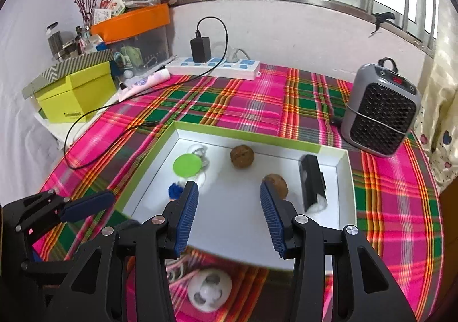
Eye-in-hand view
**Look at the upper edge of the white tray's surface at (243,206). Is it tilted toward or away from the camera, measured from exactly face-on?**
Away from the camera

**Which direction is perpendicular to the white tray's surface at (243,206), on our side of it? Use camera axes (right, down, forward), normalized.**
[-0.05, -0.60, -0.79]

